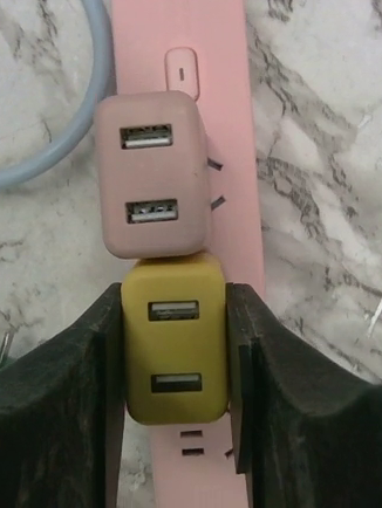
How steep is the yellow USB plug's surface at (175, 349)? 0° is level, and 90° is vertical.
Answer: 2 degrees.
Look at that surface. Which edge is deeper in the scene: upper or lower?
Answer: Lower.
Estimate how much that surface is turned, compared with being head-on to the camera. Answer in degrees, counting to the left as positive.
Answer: 3
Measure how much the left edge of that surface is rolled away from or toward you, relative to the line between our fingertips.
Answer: Away by 1 degree.
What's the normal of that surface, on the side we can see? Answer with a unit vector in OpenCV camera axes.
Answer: [-0.03, 0.08, -1.00]
